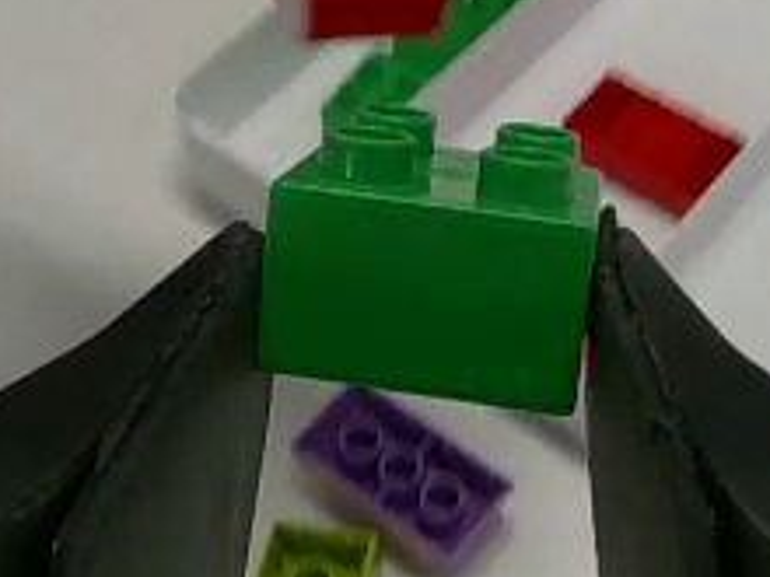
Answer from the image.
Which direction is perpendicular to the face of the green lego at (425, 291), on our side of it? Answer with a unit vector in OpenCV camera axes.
x=-0.11, y=0.29, z=-0.95
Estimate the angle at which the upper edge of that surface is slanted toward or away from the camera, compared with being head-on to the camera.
17 deg toward
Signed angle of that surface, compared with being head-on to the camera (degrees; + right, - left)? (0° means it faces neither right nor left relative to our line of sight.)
-5
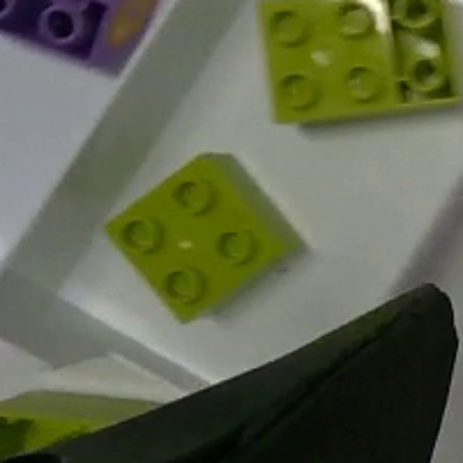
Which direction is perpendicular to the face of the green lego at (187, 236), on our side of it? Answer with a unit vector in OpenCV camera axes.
x=-0.37, y=0.06, z=-0.93
